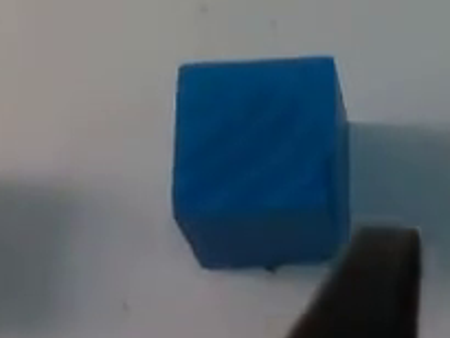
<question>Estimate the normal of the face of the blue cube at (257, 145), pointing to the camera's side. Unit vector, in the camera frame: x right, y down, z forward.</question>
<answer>[-0.17, -0.38, -0.91]</answer>
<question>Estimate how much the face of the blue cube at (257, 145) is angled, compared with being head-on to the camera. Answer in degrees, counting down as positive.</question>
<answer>-23</answer>
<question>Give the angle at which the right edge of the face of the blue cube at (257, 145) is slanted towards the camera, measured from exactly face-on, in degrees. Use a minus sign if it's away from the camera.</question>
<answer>9</answer>
